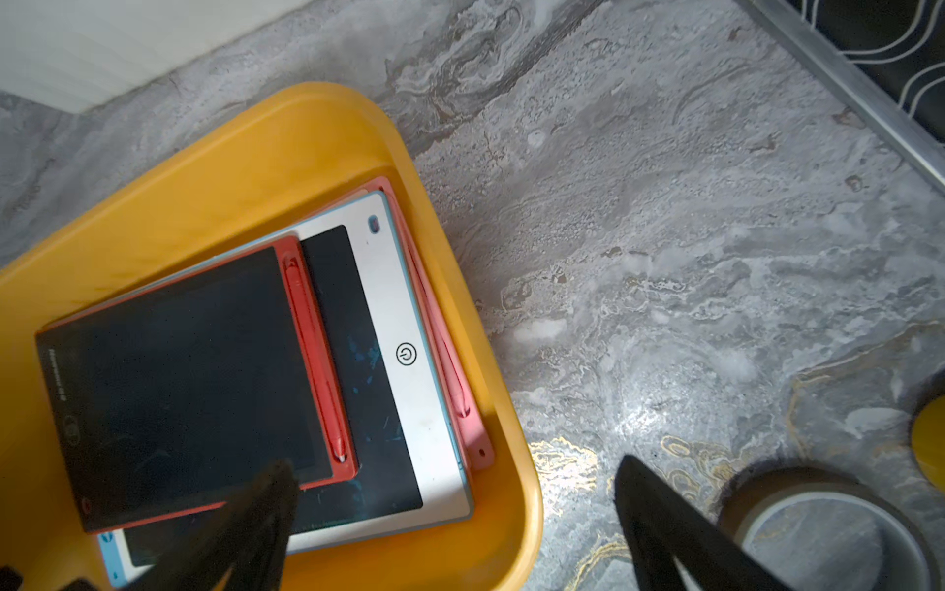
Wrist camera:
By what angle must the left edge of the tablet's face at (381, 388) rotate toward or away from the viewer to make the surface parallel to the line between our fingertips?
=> turn it 11° toward the viewer
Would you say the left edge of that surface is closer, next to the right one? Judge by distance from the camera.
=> no
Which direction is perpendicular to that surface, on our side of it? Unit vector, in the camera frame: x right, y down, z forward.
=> [-0.17, 0.03, -0.99]
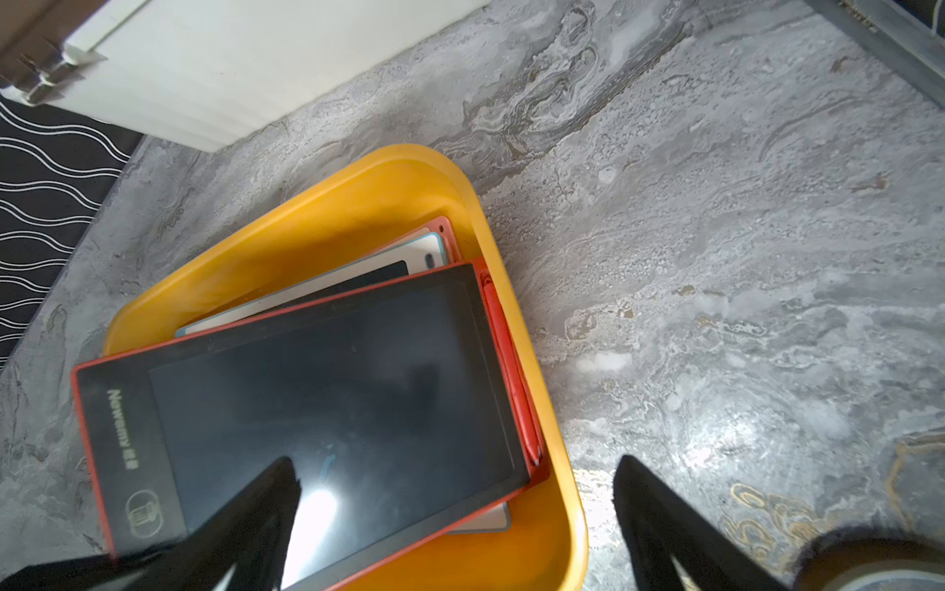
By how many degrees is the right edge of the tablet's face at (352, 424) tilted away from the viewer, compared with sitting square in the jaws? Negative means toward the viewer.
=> 1
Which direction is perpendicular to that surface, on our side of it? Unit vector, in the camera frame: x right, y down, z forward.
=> [0.05, -0.08, -1.00]
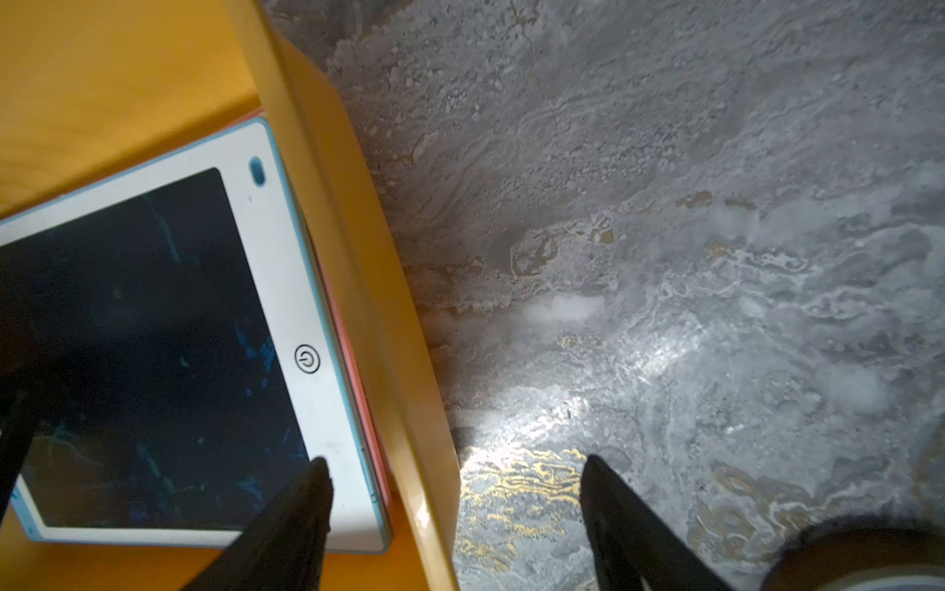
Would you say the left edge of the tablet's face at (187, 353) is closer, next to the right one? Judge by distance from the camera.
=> no
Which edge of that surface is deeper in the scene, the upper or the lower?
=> the lower edge
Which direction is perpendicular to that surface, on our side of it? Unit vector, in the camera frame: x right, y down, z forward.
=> [-0.20, 0.22, -0.95]
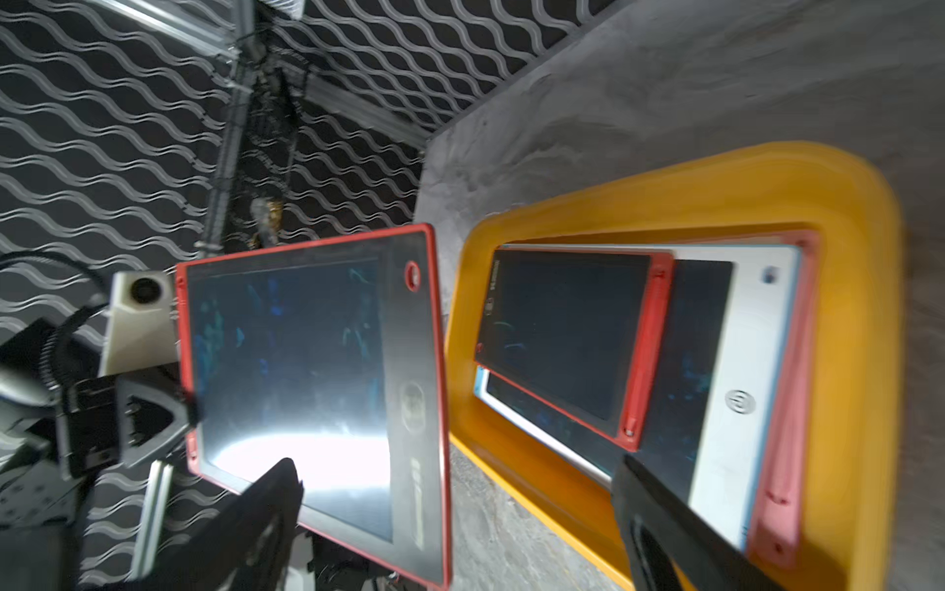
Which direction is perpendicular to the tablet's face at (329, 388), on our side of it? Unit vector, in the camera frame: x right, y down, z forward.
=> [-0.46, 0.06, -0.89]
